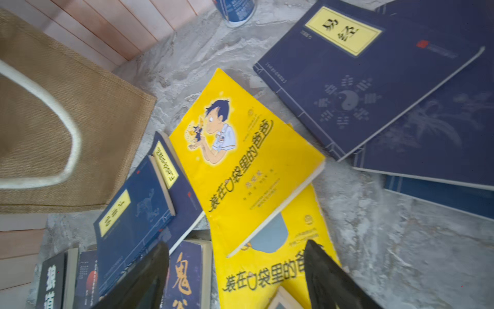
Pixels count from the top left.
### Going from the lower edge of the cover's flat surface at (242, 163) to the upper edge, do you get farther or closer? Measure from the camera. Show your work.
Normal (right, down, forward): [-0.49, -0.24, -0.84]
Result: farther

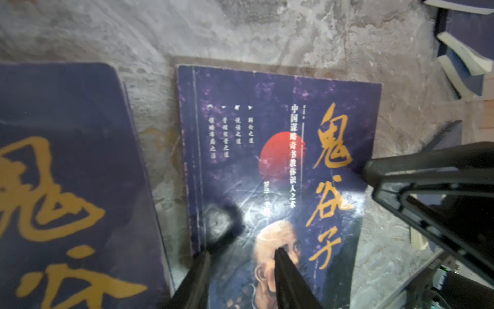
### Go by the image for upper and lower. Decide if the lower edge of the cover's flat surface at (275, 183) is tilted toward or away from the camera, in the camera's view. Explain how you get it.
Normal (right, down, forward): [0.44, 0.11, -0.89]
Result: away

